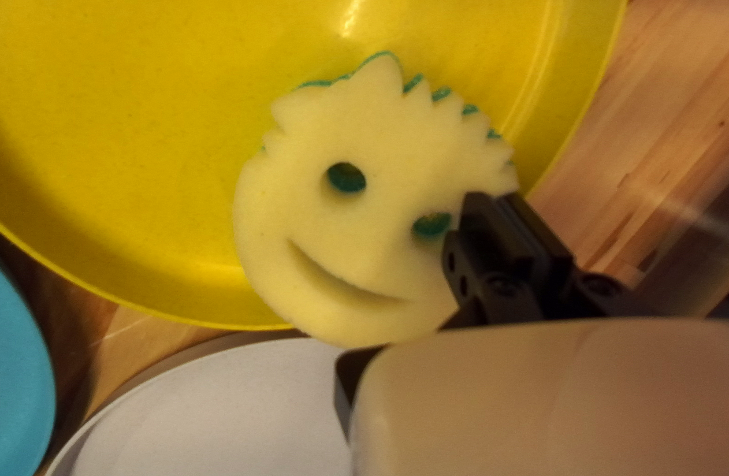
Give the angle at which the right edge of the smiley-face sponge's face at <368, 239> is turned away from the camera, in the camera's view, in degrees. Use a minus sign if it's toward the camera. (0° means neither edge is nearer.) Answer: 8
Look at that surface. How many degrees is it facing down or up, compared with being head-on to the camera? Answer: Down by 23°.
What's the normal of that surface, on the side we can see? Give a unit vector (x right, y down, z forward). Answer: x=0.12, y=0.38, z=-0.92
